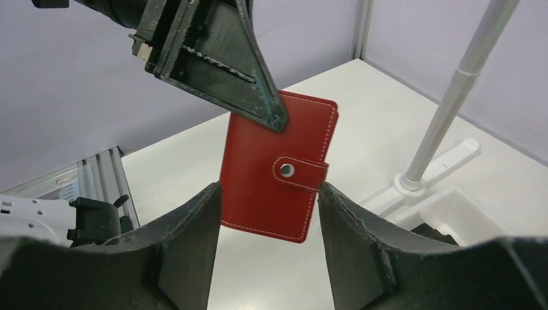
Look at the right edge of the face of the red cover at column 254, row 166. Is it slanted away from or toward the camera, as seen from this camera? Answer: Toward.
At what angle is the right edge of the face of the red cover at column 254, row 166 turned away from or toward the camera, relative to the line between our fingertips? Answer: Toward by 9°.
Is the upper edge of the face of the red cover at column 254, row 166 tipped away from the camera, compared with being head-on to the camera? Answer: Nope.
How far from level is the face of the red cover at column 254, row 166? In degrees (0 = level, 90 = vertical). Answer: 50°.
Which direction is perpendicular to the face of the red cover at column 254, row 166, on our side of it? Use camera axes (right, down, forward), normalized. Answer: x=-0.15, y=0.13, z=-0.98
